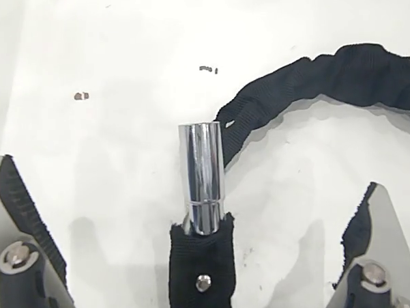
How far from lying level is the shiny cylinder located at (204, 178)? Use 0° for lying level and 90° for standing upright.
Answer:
30 degrees
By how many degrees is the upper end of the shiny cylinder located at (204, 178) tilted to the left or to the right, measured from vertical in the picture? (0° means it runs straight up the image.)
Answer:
left by 4 degrees
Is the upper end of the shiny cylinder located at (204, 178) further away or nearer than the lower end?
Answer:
nearer
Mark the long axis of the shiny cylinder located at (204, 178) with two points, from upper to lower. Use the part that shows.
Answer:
(199, 122) and (208, 234)
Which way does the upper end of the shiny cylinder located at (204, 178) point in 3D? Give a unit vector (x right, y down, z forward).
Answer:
x=-0.08, y=-0.99, z=-0.10
